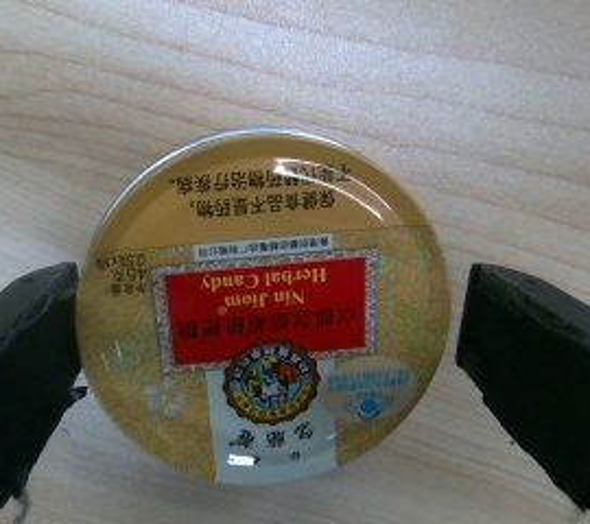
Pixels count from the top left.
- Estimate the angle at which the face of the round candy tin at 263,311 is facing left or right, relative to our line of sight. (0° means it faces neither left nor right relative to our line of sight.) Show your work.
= Normal (right, down, forward): [0.18, 0.27, -0.95]
Result: right by 7 deg
